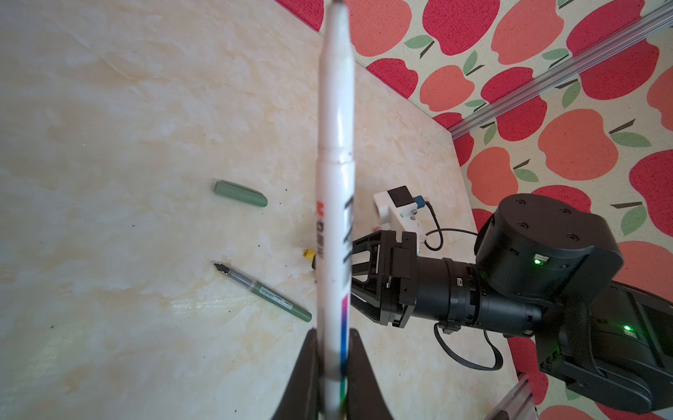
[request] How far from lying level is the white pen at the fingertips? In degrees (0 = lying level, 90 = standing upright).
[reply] 30 degrees
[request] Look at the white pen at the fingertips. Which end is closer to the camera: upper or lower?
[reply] the upper end
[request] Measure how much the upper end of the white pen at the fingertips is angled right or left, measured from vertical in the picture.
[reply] right by 1 degree
